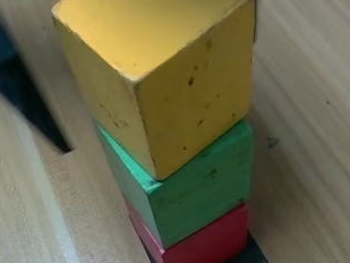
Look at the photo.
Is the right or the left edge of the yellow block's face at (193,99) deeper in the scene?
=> the right edge
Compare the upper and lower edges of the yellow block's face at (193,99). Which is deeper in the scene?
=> the lower edge
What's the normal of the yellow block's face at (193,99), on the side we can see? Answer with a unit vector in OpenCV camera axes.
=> [0.59, 0.53, -0.61]
